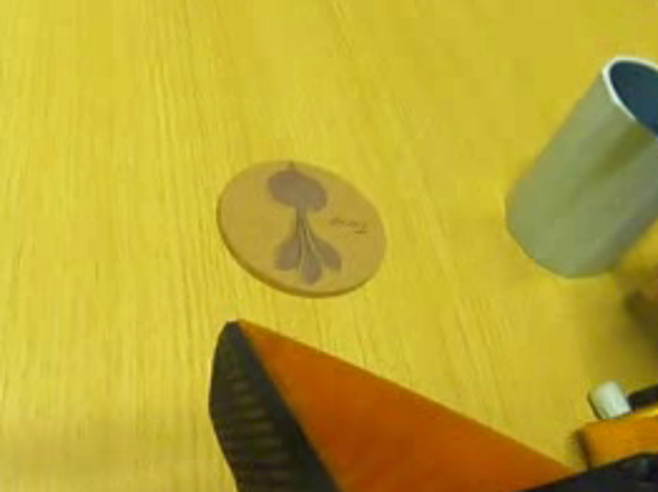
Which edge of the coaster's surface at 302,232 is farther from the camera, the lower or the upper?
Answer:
The upper edge
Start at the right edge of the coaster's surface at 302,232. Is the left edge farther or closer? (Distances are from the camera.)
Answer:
Closer
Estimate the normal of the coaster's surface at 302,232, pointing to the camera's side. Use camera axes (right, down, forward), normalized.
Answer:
(0.40, -0.58, -0.71)
